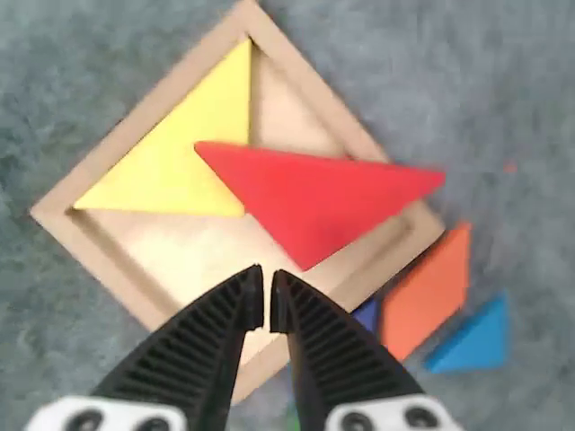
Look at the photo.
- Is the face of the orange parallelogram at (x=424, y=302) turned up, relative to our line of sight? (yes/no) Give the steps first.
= Normal (right, down, forward): [0.02, 0.21, -0.98]
Result: no
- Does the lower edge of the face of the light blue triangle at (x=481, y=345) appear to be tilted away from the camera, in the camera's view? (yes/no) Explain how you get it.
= Normal (right, down, forward): [0.00, 0.23, -0.97]
Result: yes
